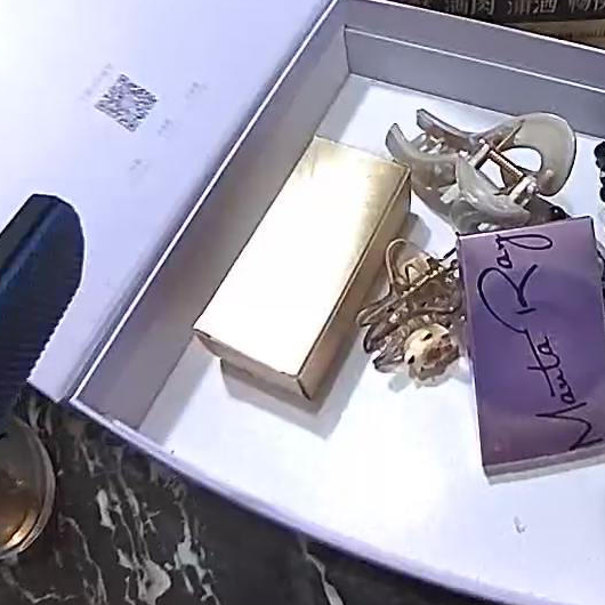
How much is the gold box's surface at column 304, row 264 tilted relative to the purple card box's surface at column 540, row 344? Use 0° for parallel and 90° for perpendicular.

25°

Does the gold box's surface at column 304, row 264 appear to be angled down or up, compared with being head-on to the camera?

Up

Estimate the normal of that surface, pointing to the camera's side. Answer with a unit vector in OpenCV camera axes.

x=-0.13, y=-0.38, z=-0.92

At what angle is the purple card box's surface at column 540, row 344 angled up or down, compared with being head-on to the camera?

Down by 6°

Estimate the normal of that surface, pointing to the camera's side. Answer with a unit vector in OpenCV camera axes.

x=-0.15, y=0.04, z=-0.99

